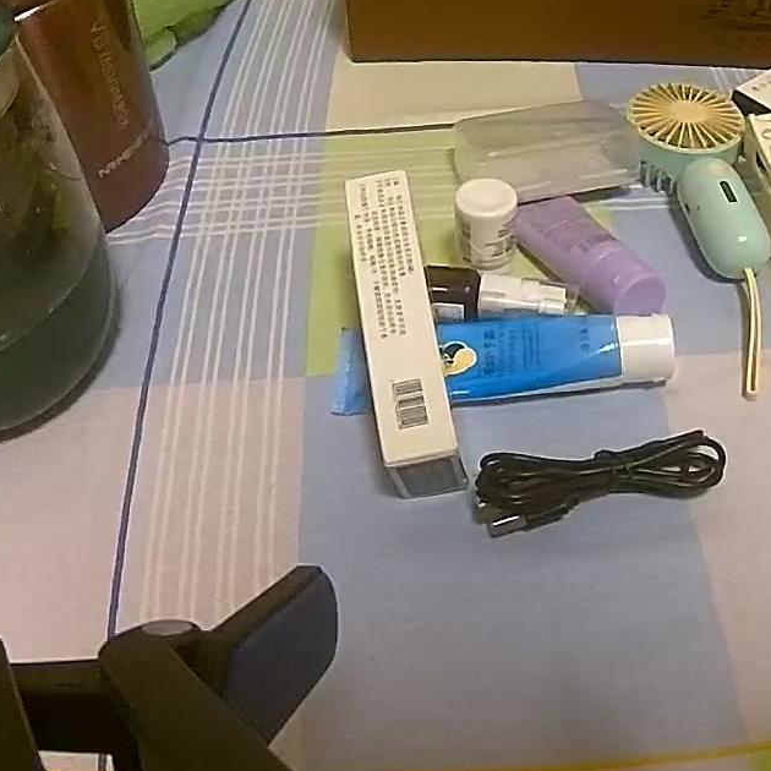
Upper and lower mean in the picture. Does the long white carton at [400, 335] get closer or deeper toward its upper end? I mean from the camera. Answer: deeper
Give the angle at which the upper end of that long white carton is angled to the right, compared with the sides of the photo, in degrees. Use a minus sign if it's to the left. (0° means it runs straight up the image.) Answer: -9
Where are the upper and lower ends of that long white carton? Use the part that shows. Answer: [377, 173] and [426, 496]
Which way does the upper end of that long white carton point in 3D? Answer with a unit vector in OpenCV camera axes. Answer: x=-0.13, y=-0.89, z=0.44
